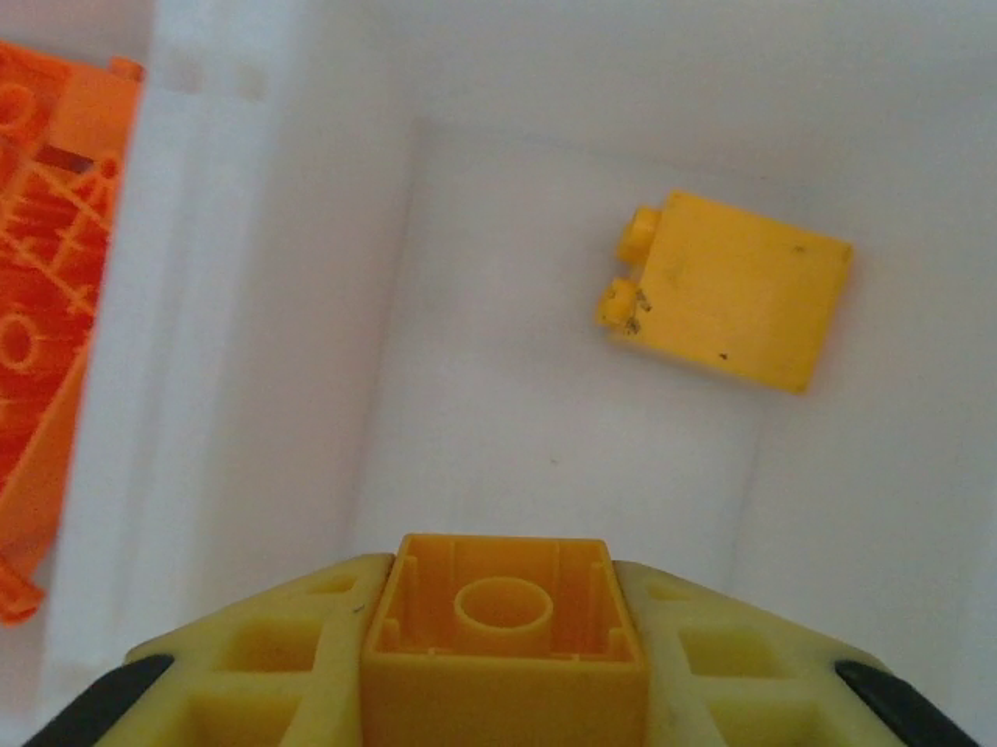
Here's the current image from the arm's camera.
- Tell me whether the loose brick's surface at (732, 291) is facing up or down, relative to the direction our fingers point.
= Up.
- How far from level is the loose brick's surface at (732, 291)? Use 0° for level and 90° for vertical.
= 4 degrees.
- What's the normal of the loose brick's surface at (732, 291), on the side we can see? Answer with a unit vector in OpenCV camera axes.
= (-0.04, 0.10, -0.99)
